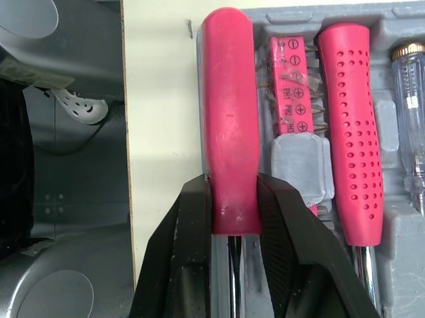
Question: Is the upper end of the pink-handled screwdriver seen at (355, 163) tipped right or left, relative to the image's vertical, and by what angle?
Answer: Left by 6 degrees.

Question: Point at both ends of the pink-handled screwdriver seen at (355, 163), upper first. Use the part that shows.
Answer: (341, 22) and (369, 312)

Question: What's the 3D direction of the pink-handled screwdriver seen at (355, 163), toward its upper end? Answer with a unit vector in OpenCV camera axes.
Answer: [-0.08, -1.00, 0.03]

